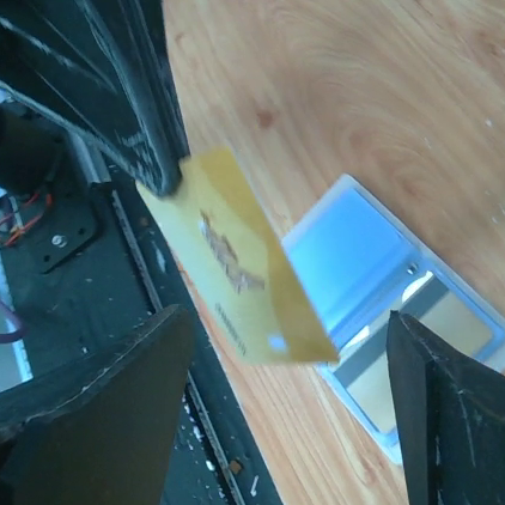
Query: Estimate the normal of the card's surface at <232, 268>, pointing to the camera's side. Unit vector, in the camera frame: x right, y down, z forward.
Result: x=-0.55, y=0.49, z=-0.67
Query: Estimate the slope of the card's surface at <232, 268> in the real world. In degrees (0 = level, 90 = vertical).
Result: 45°
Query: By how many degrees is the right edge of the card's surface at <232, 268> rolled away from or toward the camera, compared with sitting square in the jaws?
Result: toward the camera by 28°
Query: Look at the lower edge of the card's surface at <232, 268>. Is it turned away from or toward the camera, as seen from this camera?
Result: away from the camera
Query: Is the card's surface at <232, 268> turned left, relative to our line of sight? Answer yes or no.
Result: yes
